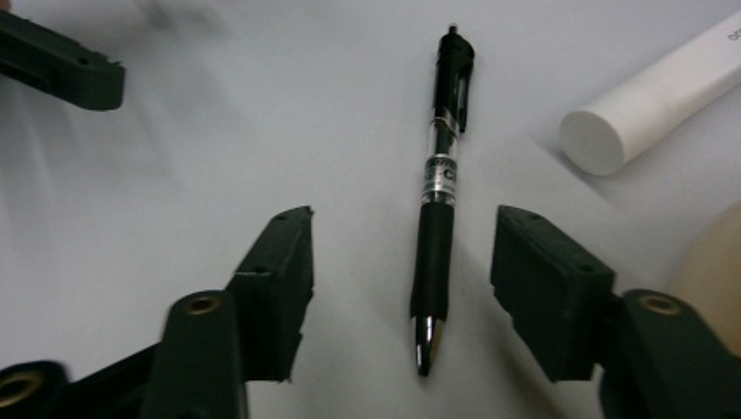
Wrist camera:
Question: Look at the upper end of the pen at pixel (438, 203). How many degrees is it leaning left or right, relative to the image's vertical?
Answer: 6 deg right

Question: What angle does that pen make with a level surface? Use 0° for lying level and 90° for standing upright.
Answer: 0 deg

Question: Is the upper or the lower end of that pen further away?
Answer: the upper end

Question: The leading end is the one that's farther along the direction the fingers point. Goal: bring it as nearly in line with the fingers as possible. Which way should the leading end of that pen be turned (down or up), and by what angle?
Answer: turn it 44 deg down

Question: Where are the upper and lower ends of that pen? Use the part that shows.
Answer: (456, 25) and (419, 375)

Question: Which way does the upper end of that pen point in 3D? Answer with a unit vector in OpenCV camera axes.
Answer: x=0.17, y=-0.87, z=0.46

